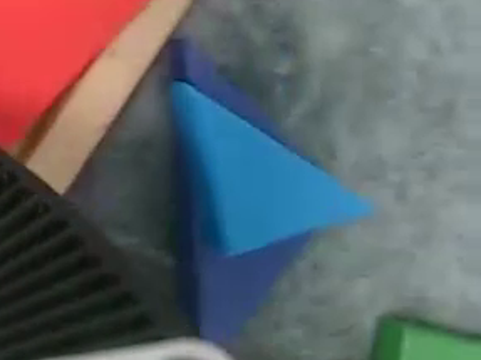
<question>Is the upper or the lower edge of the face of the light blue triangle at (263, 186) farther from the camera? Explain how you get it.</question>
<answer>Normal (right, down, forward): (0.50, 0.13, -0.86)
Result: lower</answer>
